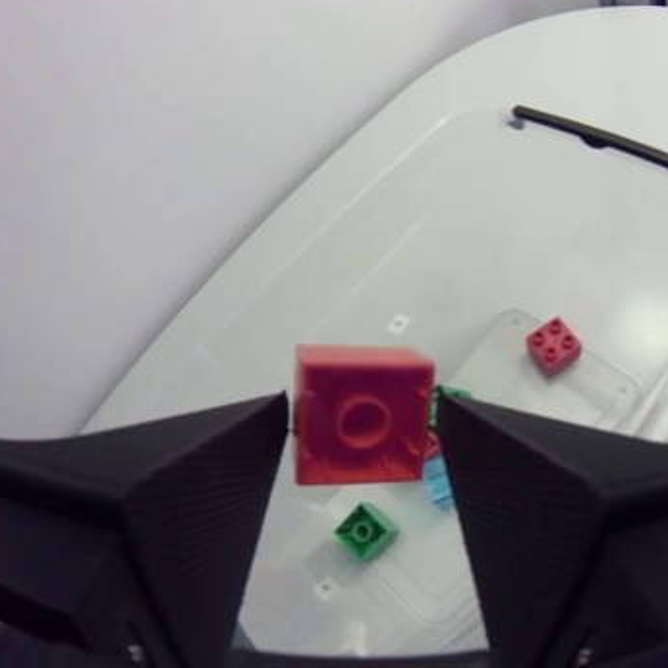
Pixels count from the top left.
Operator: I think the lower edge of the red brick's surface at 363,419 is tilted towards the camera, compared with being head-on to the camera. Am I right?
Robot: no
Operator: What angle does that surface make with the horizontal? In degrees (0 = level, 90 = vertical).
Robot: 48°
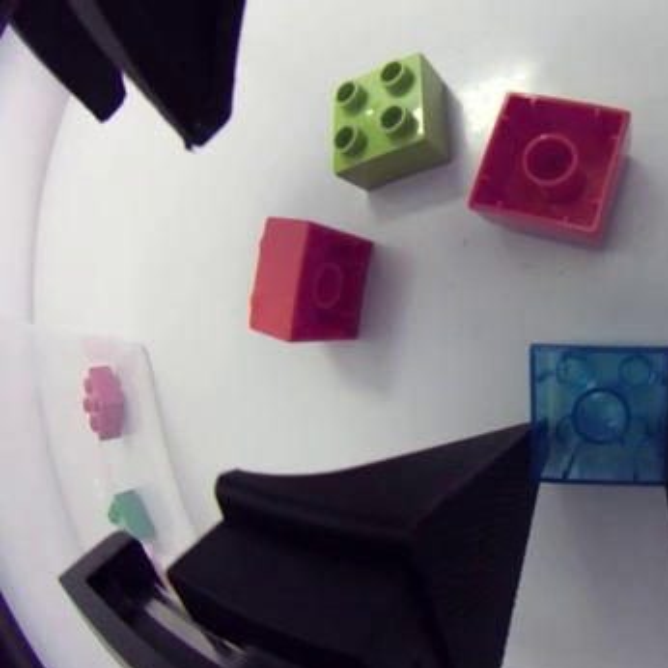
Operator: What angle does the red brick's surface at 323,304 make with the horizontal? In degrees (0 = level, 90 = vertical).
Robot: 89°
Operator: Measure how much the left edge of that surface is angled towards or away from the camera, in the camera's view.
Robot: towards by 48°
